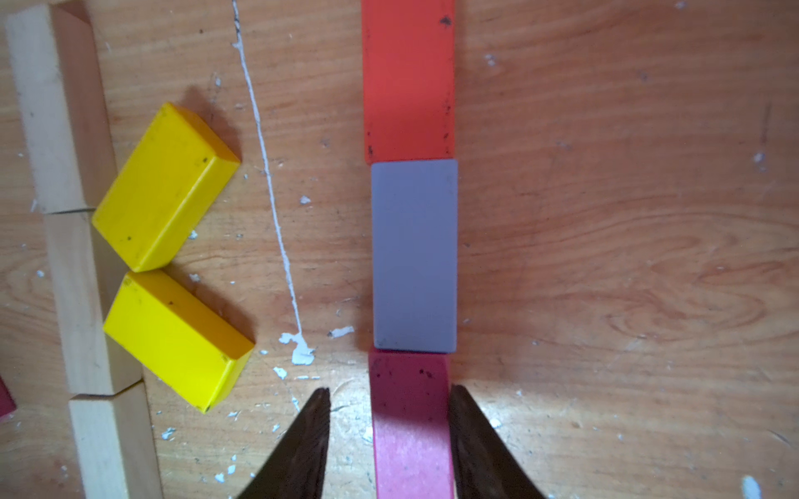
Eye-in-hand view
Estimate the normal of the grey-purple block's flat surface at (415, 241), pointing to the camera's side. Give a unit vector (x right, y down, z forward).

(-0.12, 0.10, -0.99)

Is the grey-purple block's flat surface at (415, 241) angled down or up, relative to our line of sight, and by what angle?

down by 4°

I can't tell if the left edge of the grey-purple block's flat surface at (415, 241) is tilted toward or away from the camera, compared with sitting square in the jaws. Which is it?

away

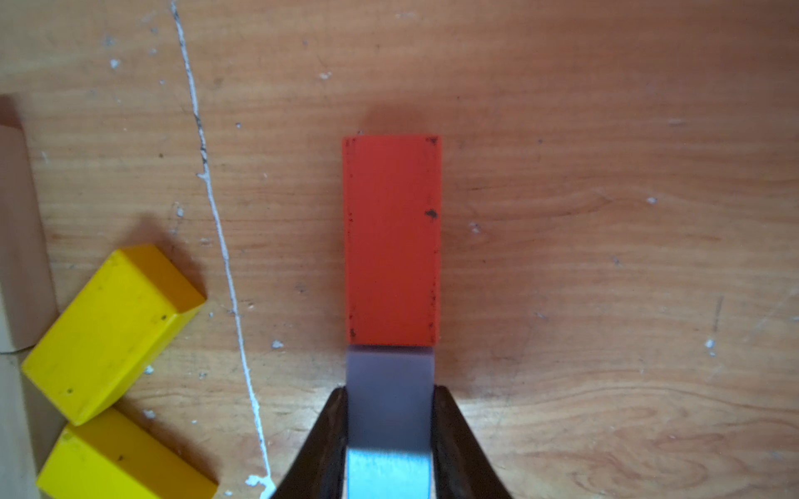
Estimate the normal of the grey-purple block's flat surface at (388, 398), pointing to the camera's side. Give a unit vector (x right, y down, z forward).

(-0.01, 0.05, -1.00)

